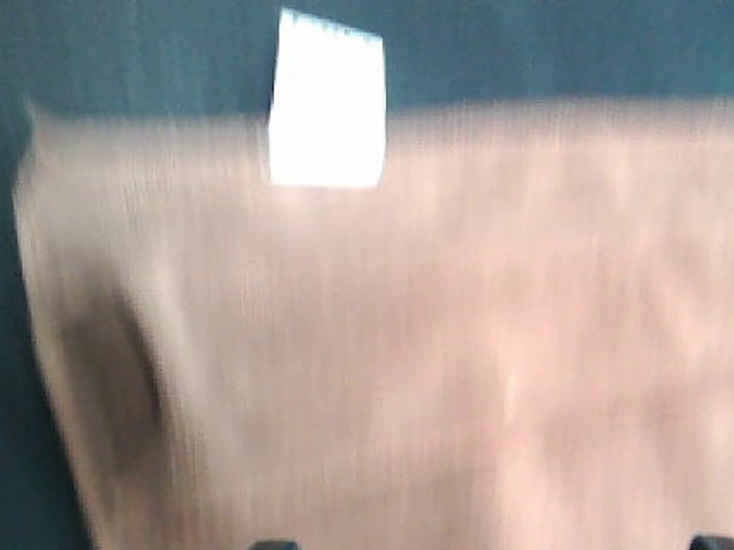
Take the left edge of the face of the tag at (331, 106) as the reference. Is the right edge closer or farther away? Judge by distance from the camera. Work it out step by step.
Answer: Normal (right, down, forward): x=0.40, y=-0.36, z=-0.84
Result: farther away
